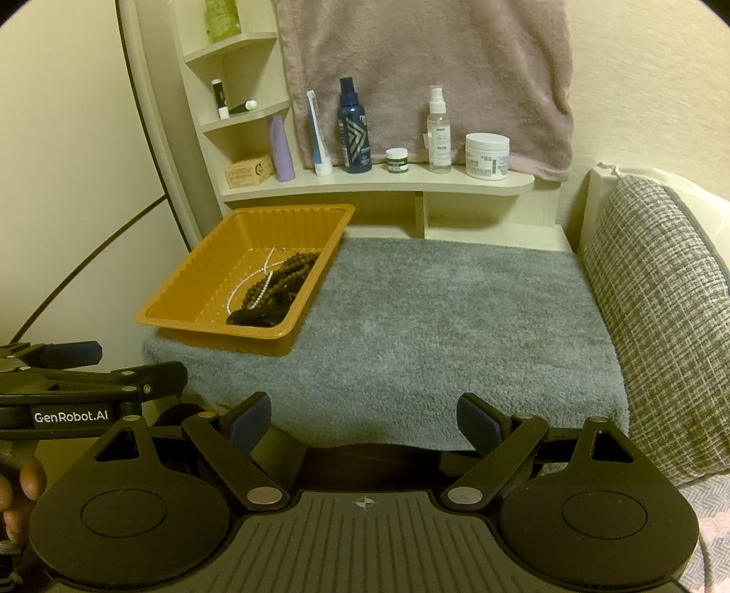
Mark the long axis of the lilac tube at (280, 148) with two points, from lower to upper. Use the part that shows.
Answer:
(287, 181) and (273, 115)
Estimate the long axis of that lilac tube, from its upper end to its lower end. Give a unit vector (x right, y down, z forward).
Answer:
(0.12, 0.81, 0.58)
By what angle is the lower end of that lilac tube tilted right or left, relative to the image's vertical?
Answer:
right by 12°
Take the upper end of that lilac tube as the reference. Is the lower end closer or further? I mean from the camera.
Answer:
further
